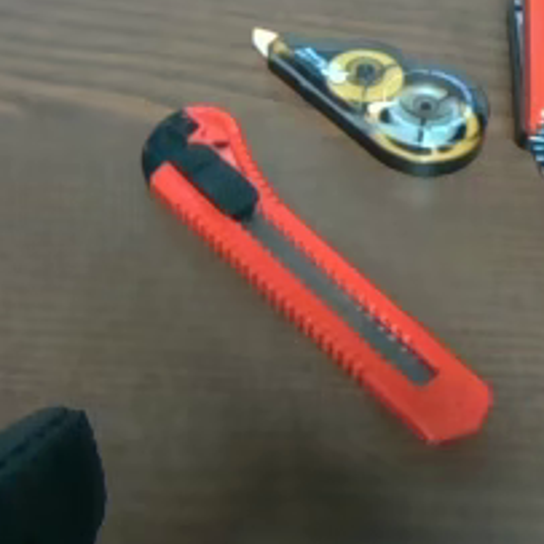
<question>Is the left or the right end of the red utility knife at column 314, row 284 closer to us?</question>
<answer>right</answer>
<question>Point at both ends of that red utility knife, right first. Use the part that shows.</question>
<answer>column 475, row 430 and column 150, row 133</answer>
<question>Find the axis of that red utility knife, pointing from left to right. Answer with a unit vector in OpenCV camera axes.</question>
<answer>(0.65, 0.62, -0.44)</answer>
